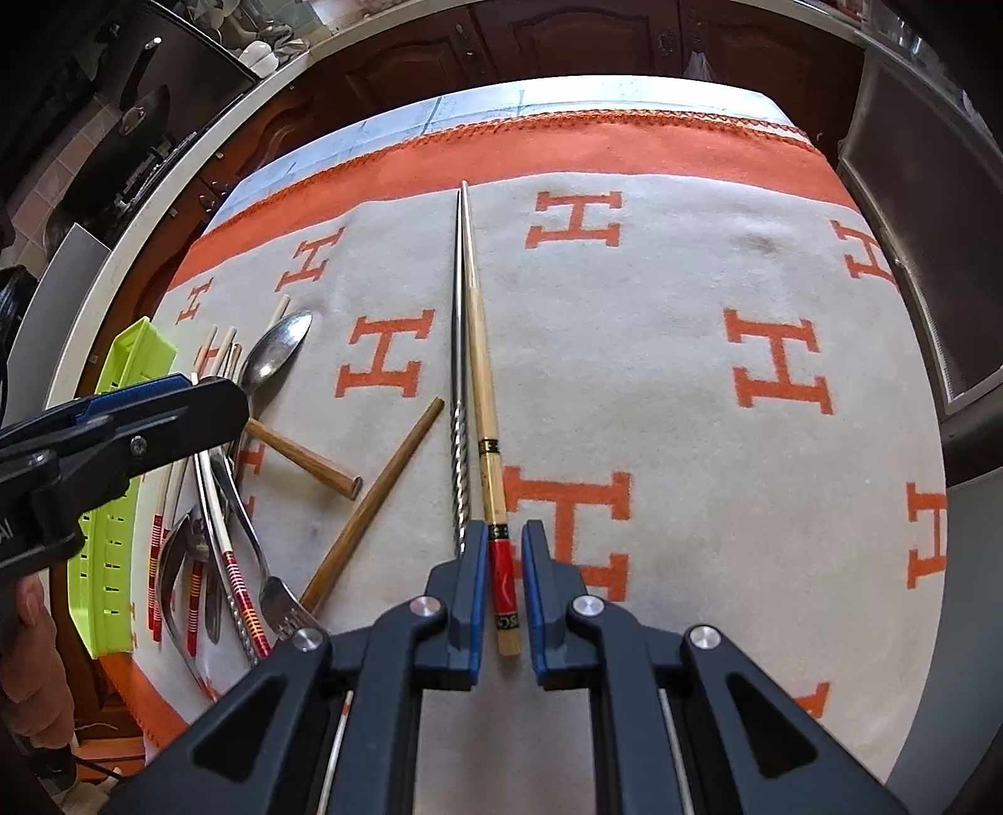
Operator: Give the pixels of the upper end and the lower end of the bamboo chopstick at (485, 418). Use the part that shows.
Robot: (463, 181) and (513, 656)
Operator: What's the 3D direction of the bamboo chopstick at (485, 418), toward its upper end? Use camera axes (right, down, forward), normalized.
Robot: [-0.11, -0.91, 0.40]
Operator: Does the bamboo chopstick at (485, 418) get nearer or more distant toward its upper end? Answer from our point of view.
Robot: More distant
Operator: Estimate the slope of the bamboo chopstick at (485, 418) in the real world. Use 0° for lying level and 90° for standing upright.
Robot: 0 degrees
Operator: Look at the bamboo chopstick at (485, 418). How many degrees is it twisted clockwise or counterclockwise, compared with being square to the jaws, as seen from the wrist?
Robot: Counterclockwise by 8 degrees
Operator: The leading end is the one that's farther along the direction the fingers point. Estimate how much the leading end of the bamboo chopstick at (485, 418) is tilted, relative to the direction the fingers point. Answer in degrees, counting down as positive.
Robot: -55
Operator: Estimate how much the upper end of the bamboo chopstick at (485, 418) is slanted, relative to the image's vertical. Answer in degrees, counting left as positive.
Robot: 6
